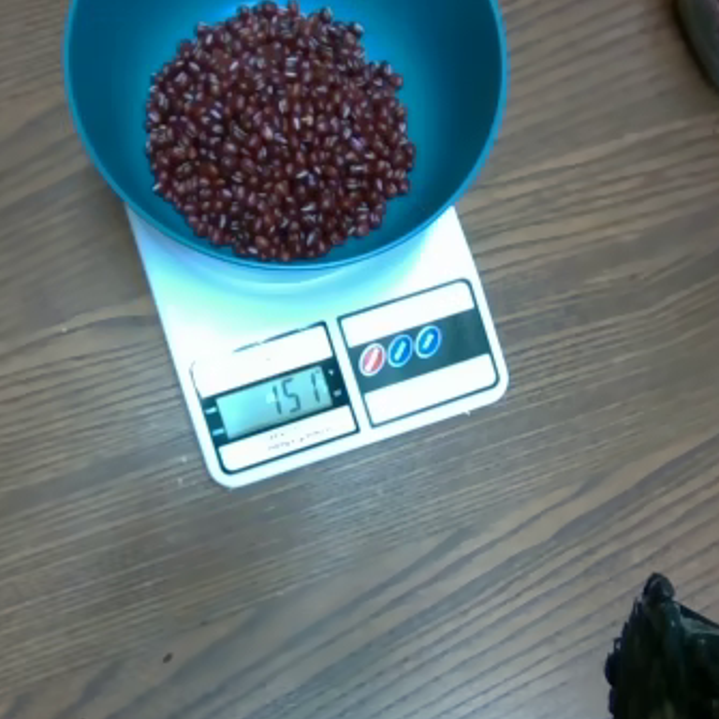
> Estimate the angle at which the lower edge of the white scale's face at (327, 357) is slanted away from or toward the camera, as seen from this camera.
3 degrees toward
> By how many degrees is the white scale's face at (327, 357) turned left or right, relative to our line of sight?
6 degrees right
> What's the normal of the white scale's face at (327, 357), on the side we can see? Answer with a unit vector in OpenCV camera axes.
[0.16, -0.06, -0.99]
